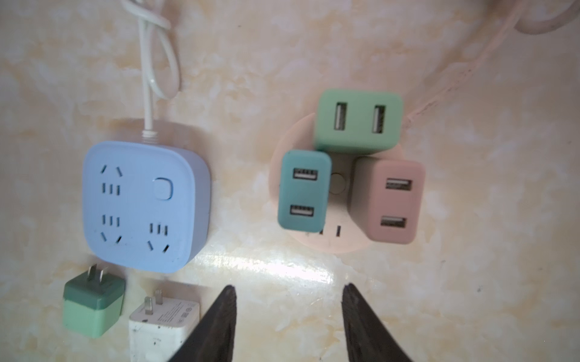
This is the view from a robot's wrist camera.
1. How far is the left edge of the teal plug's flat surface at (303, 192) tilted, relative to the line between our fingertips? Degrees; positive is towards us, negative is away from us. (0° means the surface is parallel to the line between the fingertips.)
-9
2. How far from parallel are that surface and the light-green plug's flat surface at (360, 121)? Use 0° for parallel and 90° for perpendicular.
4°
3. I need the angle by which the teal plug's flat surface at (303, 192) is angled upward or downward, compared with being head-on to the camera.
11° downward
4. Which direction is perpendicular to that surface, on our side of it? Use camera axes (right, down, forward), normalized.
x=-0.14, y=0.14, z=-0.98
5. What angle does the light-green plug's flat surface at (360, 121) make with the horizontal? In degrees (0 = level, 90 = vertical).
3°
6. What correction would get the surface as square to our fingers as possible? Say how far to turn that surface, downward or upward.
turn it 22° downward
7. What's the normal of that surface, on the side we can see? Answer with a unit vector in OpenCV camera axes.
x=-0.10, y=0.07, z=-0.99
